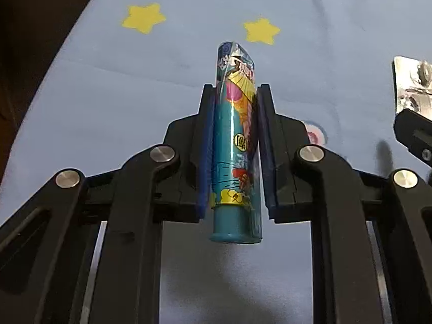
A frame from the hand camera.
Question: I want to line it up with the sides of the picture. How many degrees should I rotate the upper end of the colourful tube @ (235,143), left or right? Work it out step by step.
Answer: Ends: upper (234,41); lower (236,243)
Result: turn it right by 1 deg

